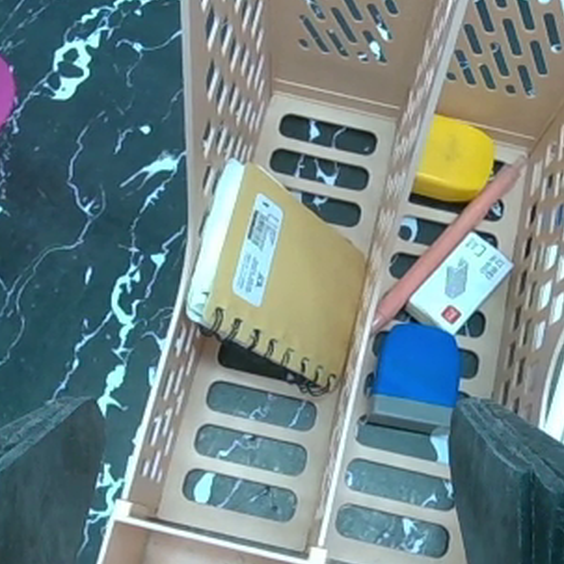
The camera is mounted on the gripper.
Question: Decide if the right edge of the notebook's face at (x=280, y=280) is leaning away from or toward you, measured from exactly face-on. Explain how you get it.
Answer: Normal (right, down, forward): (0.74, -0.06, -0.67)
Result: away

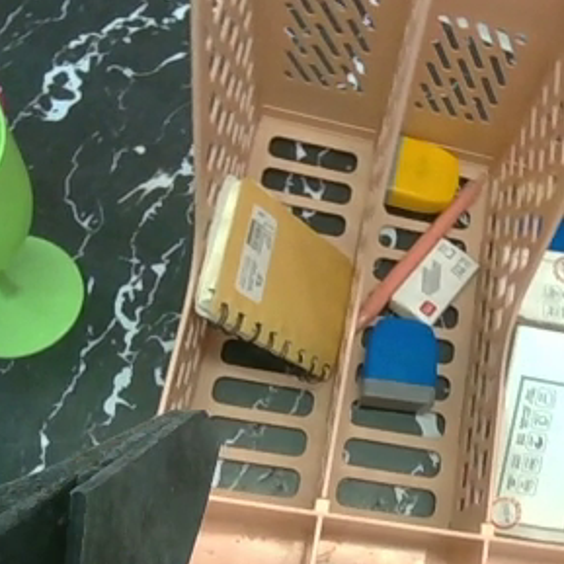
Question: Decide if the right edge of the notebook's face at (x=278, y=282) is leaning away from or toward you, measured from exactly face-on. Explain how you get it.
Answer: Normal (right, down, forward): (0.76, -0.13, -0.64)
Result: away

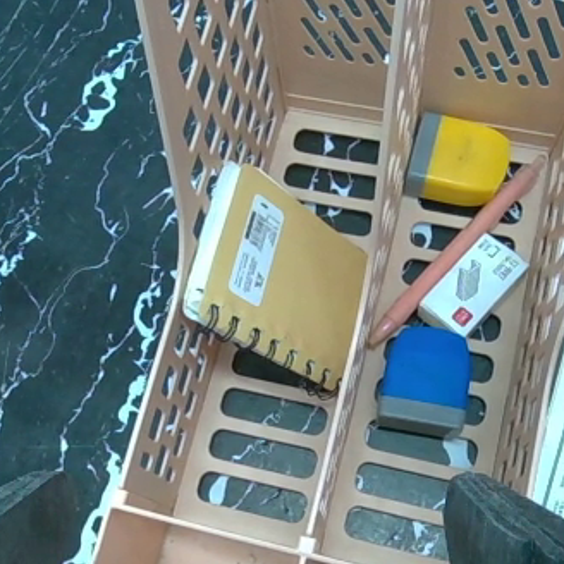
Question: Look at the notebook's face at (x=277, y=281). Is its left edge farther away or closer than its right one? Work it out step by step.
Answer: Normal (right, down, forward): (0.66, -0.14, -0.74)
Result: closer

